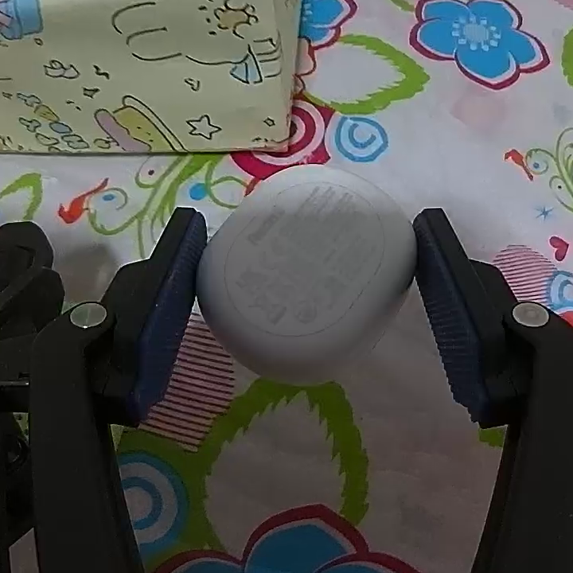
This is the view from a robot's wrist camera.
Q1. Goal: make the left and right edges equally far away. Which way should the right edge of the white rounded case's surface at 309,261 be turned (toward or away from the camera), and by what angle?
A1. turn it 2° away from the camera

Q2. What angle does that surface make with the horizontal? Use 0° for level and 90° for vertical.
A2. 5°

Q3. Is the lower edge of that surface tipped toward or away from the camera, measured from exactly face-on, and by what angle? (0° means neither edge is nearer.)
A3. 20° toward

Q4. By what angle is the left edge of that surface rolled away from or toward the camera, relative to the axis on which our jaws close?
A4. 3° away

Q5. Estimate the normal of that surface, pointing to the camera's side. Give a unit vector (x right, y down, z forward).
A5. [-0.08, -0.30, -0.95]

